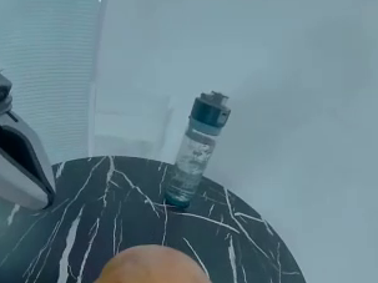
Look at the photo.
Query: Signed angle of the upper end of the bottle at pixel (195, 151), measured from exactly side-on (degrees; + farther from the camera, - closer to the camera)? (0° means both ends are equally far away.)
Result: -20
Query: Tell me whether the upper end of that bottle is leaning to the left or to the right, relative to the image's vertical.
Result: Right.
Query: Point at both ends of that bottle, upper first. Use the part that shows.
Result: (216, 92) and (175, 206)
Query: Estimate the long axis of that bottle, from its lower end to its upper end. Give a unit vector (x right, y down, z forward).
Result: [0.30, -0.91, -0.28]
